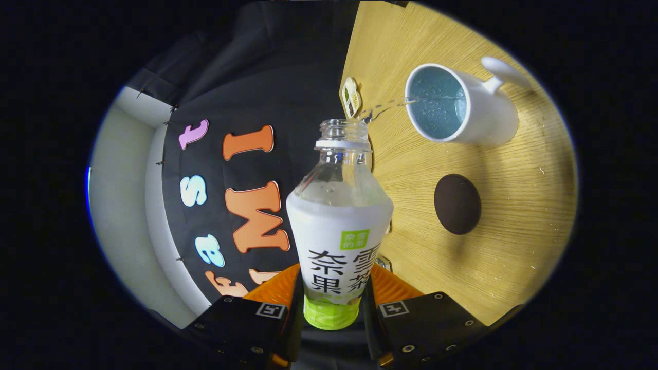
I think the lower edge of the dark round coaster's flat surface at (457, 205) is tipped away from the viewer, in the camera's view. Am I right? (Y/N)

Y

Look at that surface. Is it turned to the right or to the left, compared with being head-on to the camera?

left

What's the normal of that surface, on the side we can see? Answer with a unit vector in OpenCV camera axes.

x=-0.98, y=0.10, z=-0.14

